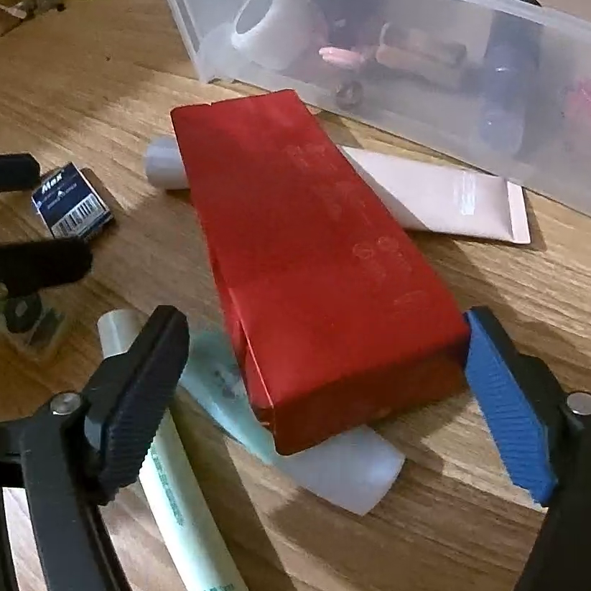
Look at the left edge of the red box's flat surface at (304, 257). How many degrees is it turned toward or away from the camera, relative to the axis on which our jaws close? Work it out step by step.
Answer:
Normal (right, down, forward): [-0.01, -0.59, -0.81]
Line between the fingertips: [1.00, 0.01, -0.05]
Result: Toward the camera by 1 deg.
